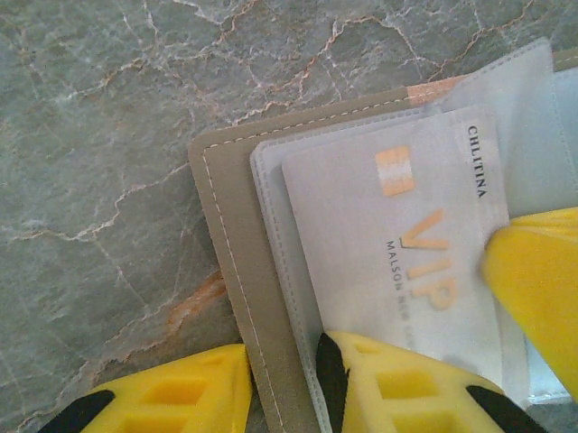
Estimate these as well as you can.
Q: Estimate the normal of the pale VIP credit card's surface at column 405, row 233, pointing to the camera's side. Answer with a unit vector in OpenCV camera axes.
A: x=0.11, y=0.13, z=-0.99
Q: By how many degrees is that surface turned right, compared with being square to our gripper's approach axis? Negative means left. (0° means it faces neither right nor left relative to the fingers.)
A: 7
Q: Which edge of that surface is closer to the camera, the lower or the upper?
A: The upper edge
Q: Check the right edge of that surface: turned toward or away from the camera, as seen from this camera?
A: Away
